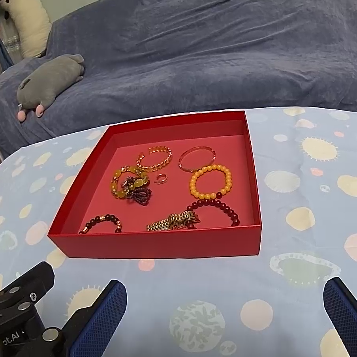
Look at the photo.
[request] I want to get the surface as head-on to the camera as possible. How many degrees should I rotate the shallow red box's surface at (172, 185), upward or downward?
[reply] Turn it 49° downward
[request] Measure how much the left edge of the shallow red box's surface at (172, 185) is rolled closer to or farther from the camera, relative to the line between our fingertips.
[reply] 4° farther from the camera
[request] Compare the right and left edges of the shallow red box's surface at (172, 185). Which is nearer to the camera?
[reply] The right edge
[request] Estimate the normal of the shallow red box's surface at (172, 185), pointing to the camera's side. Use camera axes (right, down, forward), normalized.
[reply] x=-0.20, y=-0.75, z=-0.63
